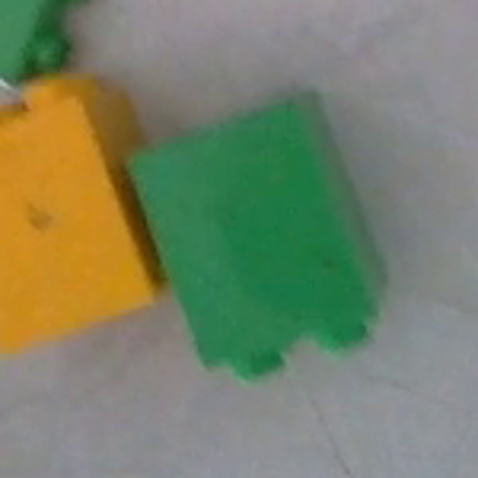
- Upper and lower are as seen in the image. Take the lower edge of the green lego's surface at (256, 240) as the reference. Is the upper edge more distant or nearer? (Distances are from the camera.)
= nearer
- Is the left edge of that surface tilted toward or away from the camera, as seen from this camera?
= away
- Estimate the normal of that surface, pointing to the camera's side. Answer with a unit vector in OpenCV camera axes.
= [-0.17, 0.15, -0.97]
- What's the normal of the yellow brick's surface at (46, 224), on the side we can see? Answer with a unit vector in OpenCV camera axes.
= [-0.19, 0.15, -0.97]
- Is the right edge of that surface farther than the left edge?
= no
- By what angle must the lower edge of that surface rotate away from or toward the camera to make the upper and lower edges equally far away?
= turn it 8° toward the camera
